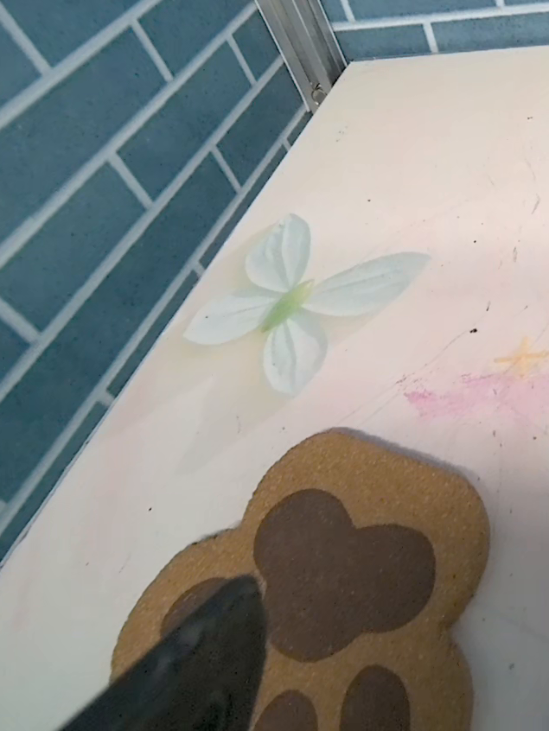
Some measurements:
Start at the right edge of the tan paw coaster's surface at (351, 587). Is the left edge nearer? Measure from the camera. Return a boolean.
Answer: False
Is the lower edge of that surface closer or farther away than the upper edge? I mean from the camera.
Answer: Closer
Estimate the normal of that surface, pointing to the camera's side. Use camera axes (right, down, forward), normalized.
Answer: (-0.47, -0.58, -0.67)
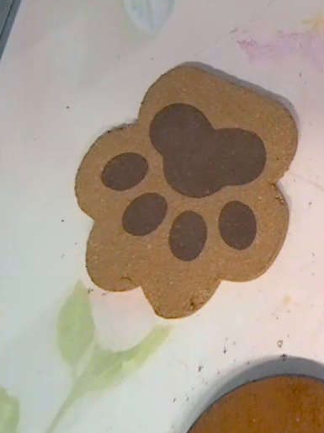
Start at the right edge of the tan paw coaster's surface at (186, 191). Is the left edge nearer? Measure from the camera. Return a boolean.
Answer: False
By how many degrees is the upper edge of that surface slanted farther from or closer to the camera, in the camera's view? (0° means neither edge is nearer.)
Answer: 10 deg farther from the camera
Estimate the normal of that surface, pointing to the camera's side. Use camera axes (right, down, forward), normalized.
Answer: (-0.45, -0.13, -0.88)
